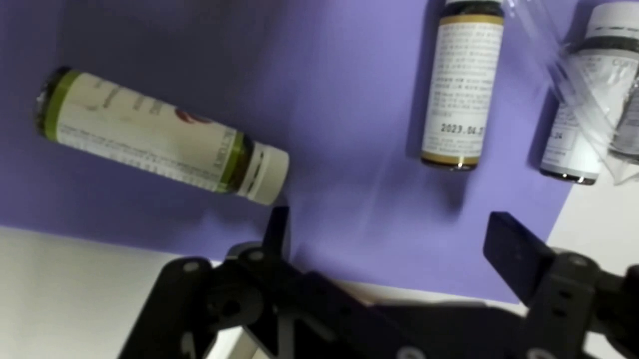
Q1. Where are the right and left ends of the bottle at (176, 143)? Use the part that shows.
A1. (284, 181) and (38, 96)

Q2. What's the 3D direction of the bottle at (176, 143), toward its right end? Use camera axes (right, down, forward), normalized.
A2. [0.89, 0.32, 0.33]

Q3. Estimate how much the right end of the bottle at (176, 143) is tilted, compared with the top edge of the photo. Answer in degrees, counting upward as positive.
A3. -19

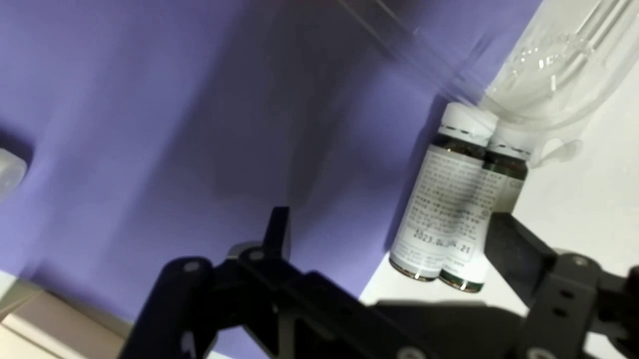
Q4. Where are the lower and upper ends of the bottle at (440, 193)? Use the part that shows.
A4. (408, 276) and (473, 106)

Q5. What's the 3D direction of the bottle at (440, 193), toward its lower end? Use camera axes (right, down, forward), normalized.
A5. [-0.32, 0.94, 0.11]

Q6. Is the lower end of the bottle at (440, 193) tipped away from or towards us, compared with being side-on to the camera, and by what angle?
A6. away from us by 3 degrees

